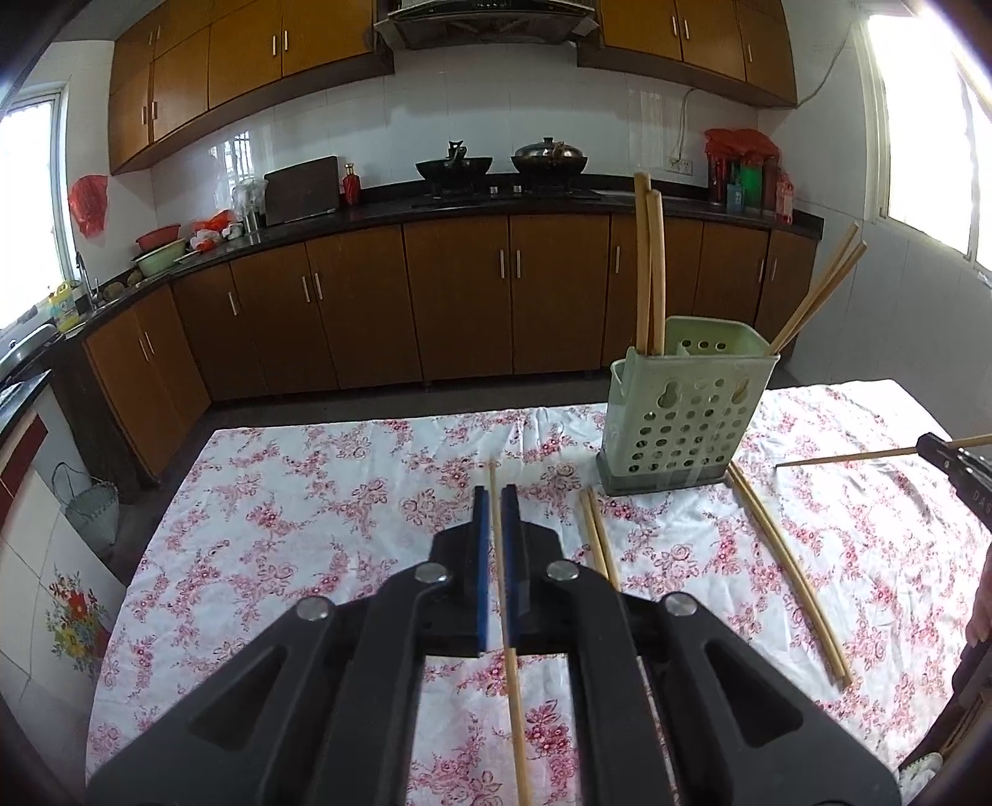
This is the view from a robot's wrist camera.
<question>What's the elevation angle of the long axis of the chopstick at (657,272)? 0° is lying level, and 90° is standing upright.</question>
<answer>61 deg</answer>
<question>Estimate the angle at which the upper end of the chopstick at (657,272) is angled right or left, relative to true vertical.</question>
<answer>7 deg left</answer>
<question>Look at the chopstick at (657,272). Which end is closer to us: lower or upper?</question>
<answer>the upper end</answer>
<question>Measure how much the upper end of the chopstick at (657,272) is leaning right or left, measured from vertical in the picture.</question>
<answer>2 deg left</answer>
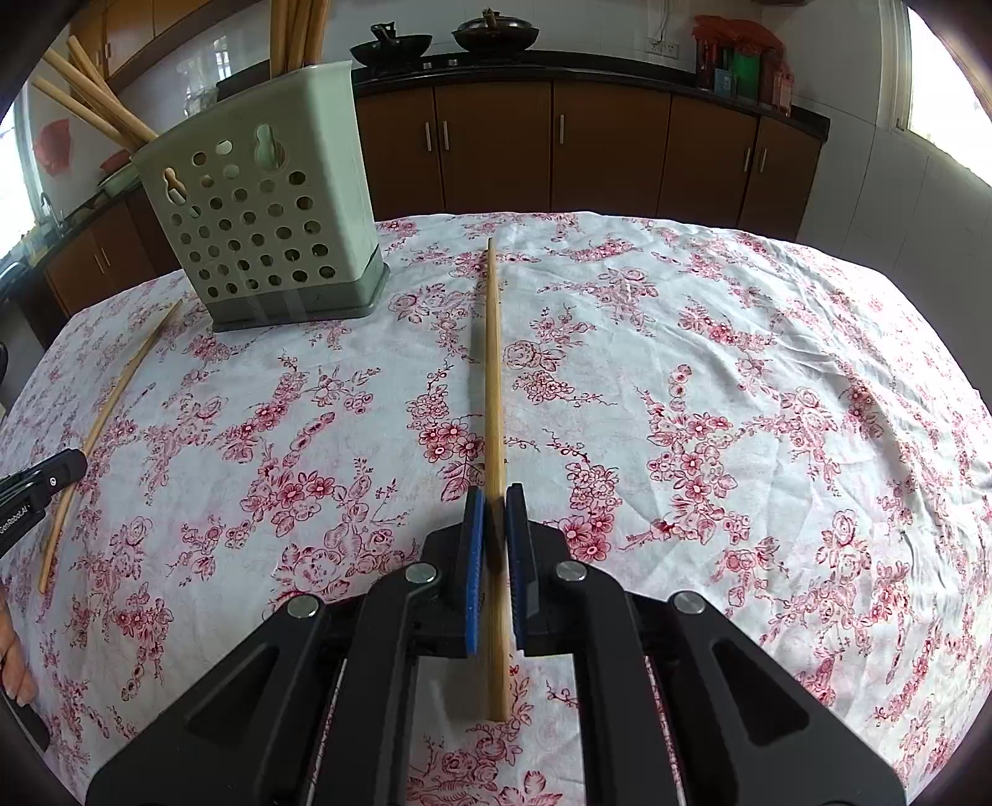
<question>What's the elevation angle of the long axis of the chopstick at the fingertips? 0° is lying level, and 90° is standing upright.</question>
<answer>2 deg</answer>
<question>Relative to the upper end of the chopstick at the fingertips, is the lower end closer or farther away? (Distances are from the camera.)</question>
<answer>closer</answer>
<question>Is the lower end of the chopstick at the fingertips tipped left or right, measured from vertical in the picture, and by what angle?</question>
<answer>1 deg right</answer>
